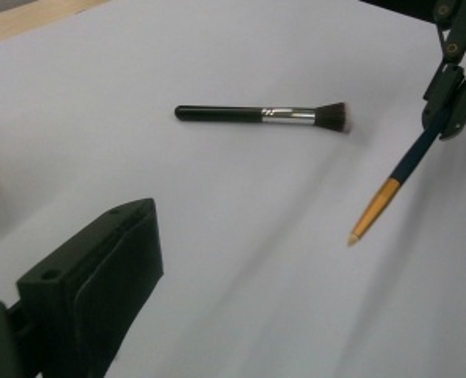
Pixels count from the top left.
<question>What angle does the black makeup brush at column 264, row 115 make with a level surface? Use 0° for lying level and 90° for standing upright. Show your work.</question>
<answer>Ends: right column 351, row 118; left column 175, row 112
Axis, left to right (right, down, forward): [1.00, 0.01, -0.05]
Up: [-0.01, -0.63, -0.78]
Result: 1°</answer>
